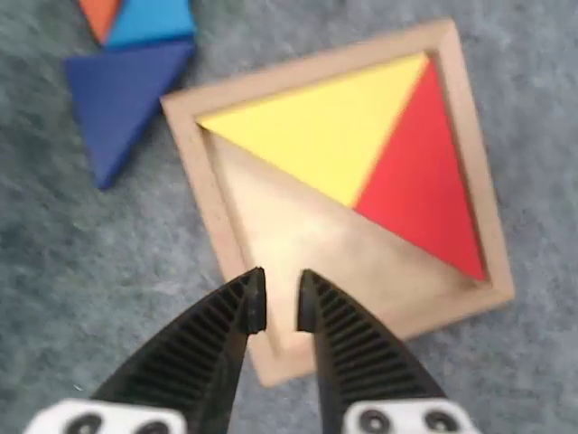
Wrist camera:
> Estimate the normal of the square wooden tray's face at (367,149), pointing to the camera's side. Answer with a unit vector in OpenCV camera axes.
[0.14, 0.12, -0.98]
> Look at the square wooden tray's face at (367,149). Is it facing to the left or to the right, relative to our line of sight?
To the right.
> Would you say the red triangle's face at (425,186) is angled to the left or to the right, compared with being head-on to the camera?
To the right.
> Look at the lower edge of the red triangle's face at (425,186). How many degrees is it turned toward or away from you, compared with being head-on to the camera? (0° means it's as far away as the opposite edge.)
3 deg away from me.
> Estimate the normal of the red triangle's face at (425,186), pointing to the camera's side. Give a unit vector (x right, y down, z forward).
[0.12, 0.12, -0.99]
